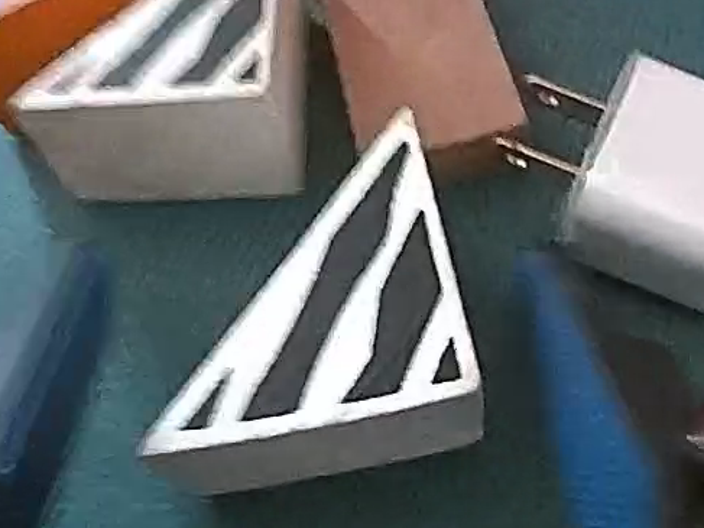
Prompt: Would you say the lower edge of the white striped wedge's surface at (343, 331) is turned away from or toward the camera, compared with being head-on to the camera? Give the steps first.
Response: Normal (right, down, forward): [-0.14, -0.42, -0.90]
Result: Toward.

